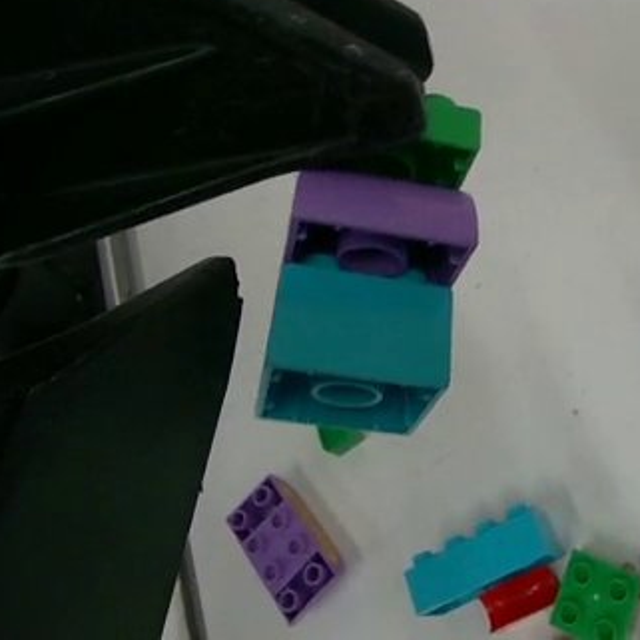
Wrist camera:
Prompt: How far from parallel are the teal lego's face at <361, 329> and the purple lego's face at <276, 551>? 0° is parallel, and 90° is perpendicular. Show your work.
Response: Normal (right, down, forward): [0.06, -0.29, -0.96]
Other normal: [-0.43, -0.33, -0.84]
Result: 29°.

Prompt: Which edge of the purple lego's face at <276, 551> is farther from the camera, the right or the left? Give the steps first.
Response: Normal (right, down, forward): [-0.43, -0.33, -0.84]
Result: Left.

